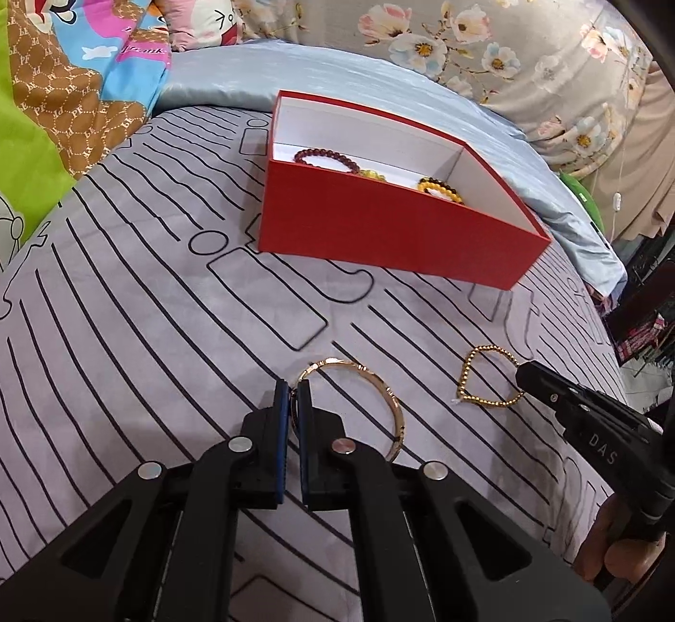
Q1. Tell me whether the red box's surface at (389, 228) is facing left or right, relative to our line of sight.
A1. Right

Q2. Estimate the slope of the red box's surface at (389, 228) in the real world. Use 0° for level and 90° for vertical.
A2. 89°

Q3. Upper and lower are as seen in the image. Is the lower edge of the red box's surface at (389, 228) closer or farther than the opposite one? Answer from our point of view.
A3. Farther

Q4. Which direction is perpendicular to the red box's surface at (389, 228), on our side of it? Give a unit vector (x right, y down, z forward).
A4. [0.09, 0.84, -0.54]

